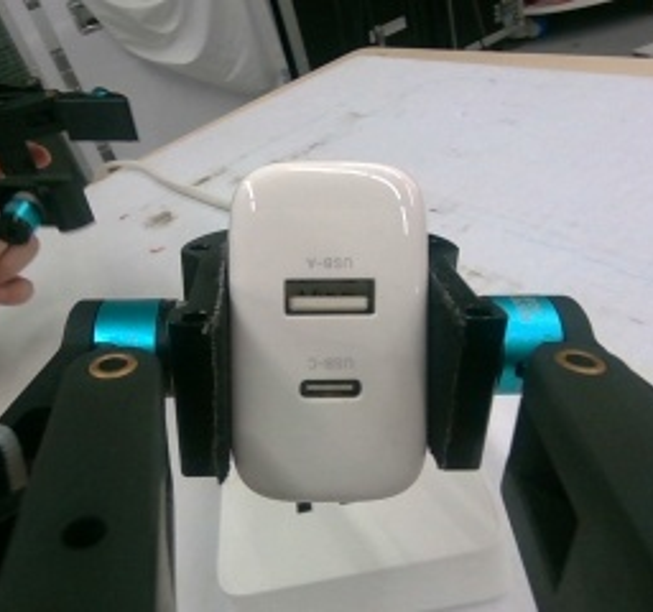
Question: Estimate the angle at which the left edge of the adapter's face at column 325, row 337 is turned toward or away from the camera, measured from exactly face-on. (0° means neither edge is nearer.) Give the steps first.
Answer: Normal (right, down, forward): (0.04, 0.04, -1.00)
Result: 2° toward the camera

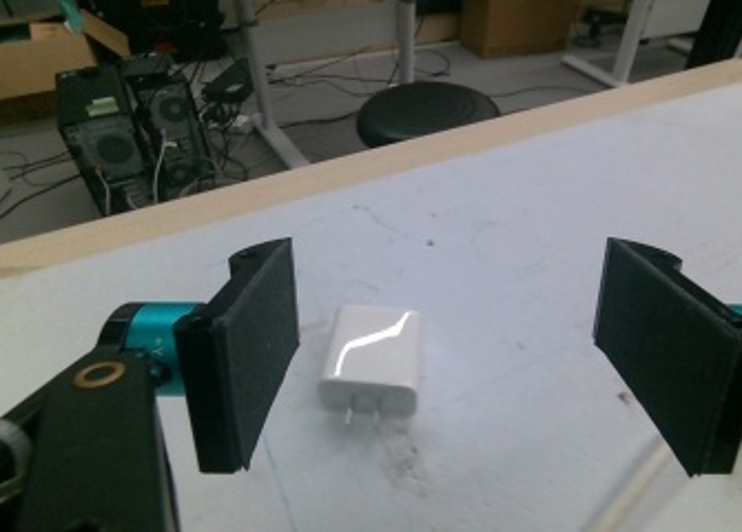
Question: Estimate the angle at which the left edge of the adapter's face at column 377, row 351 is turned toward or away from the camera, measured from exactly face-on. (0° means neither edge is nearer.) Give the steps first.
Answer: Normal (right, down, forward): (-0.02, -0.77, -0.64)
Result: 1° away from the camera

